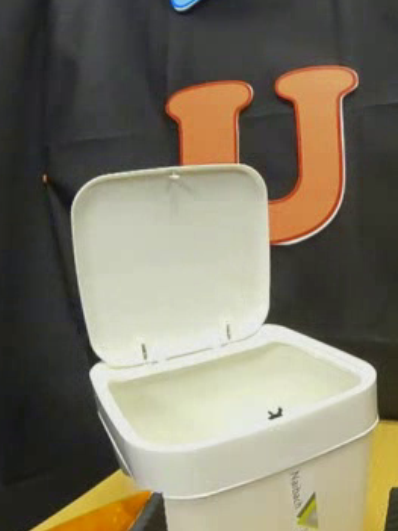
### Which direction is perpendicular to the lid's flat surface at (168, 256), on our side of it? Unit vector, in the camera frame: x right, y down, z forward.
[0.41, 0.22, -0.89]

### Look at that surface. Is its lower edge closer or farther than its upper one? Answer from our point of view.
Farther.

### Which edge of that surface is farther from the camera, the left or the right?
The right edge.

